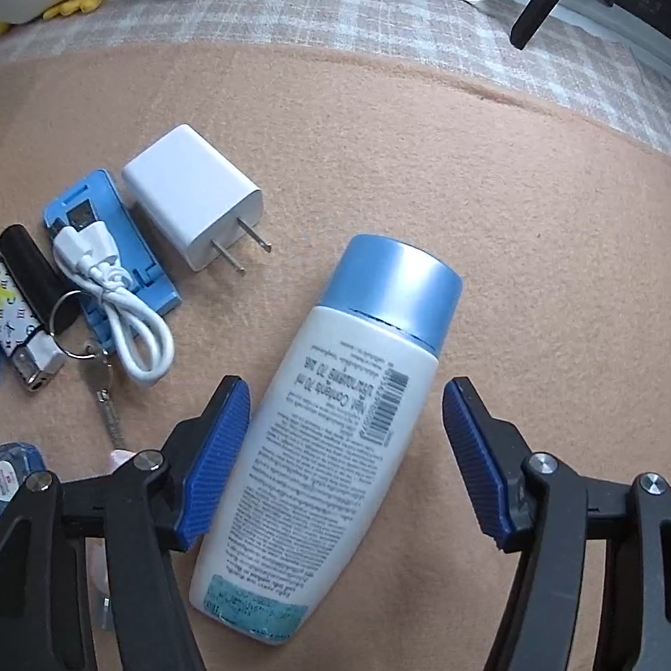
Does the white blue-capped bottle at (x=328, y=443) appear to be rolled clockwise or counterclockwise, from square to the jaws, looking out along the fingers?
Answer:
clockwise
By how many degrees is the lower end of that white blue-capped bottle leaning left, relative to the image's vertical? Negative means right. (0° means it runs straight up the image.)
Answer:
24
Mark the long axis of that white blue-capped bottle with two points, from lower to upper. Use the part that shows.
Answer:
(x=237, y=631) and (x=412, y=246)
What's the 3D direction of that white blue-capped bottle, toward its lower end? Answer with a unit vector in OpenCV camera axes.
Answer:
[-0.40, 0.90, -0.15]
